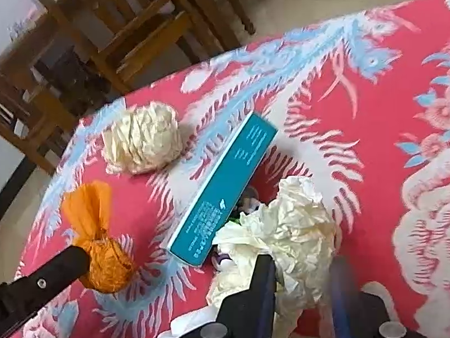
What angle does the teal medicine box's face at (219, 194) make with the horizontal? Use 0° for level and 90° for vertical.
54 degrees.
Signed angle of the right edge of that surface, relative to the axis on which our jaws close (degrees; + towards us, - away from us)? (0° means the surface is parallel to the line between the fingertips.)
-27
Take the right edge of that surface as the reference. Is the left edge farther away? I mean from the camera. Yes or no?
No.
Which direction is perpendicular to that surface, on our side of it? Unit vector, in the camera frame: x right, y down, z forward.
[0.25, -0.20, -0.95]
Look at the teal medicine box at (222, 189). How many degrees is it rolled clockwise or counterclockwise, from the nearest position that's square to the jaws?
CW by 32 degrees.
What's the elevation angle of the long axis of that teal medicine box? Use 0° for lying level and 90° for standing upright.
0 degrees.
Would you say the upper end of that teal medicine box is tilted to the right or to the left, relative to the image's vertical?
Right.
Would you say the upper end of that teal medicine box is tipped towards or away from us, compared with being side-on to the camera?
Away.
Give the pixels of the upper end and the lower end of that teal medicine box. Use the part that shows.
(265, 119) and (181, 259)
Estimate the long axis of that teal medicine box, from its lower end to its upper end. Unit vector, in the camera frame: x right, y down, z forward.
[0.51, -0.81, 0.31]
